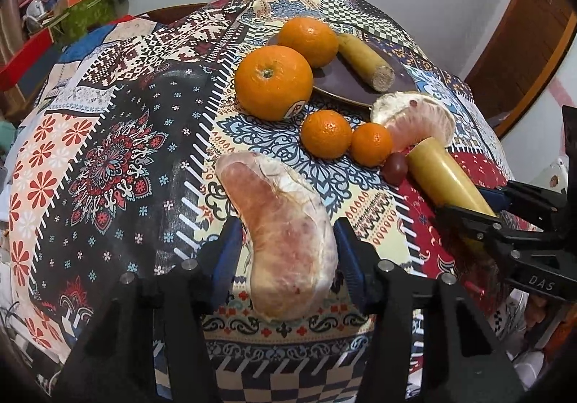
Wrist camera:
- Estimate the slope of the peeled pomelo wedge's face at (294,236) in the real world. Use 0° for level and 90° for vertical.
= 19 deg.
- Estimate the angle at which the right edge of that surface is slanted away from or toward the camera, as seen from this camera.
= 8 deg toward.
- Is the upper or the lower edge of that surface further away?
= Upper.
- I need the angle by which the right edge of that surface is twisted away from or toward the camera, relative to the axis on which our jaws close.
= 10 deg toward.
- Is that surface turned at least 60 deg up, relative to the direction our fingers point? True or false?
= False.
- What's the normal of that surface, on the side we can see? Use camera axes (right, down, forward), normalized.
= [-0.16, -0.31, -0.94]
